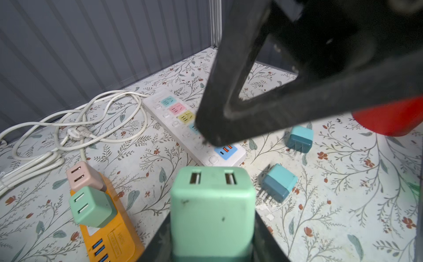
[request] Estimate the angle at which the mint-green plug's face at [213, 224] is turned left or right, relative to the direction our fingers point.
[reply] 1° left
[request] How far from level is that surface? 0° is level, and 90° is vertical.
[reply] 47°
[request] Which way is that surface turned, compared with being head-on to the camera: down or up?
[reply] Down
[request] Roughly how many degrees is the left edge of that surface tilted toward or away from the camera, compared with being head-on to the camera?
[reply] 1° toward
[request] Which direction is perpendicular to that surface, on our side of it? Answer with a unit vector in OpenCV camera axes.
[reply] x=0.00, y=0.08, z=-1.00
